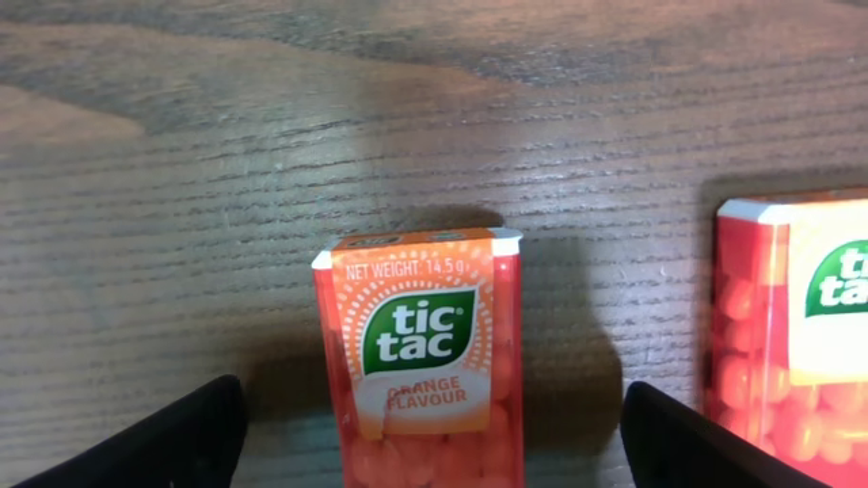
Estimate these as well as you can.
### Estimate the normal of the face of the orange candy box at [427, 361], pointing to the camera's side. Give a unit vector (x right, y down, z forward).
(0.04, 0.16, -0.99)

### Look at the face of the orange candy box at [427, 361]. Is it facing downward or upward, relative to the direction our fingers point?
Upward

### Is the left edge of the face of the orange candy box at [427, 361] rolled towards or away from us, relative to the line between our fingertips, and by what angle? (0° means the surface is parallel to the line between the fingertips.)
5° towards us

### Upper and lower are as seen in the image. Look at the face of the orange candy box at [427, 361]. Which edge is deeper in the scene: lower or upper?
The lower edge

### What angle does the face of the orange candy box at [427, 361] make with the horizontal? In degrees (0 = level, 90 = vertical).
0°

